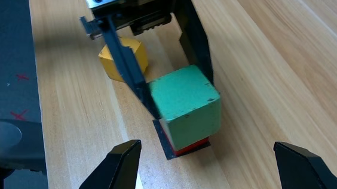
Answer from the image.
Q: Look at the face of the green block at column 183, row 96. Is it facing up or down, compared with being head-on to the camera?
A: Up.
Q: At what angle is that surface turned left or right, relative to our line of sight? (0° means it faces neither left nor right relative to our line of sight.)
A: 10° left.
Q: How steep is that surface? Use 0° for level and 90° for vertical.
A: 8°.
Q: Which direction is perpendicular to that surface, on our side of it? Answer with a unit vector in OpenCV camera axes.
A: [-0.17, -0.71, -0.68]
